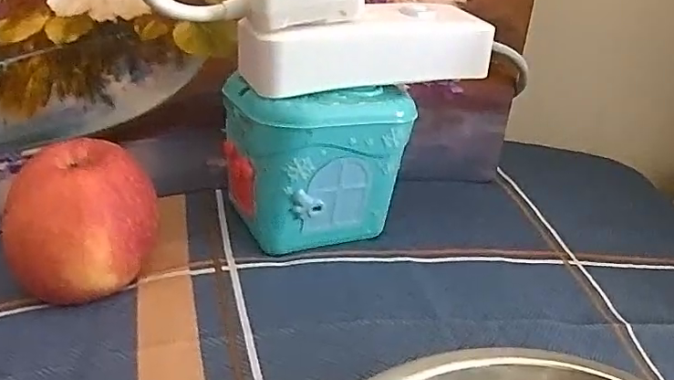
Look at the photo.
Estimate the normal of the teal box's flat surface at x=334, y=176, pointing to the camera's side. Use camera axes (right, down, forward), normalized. [0.41, 0.52, -0.75]
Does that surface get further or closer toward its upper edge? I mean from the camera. closer
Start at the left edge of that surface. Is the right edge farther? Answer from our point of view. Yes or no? yes
